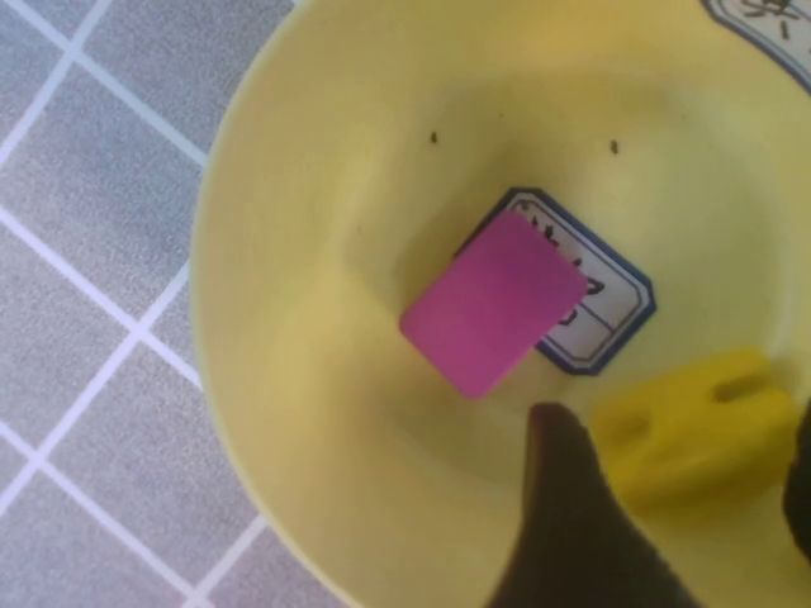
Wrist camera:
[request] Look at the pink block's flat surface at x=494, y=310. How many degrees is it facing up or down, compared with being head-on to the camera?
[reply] Down by 4°.
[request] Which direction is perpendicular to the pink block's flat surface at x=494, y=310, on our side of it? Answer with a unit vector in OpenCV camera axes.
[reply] (-0.09, 0.06, -0.99)
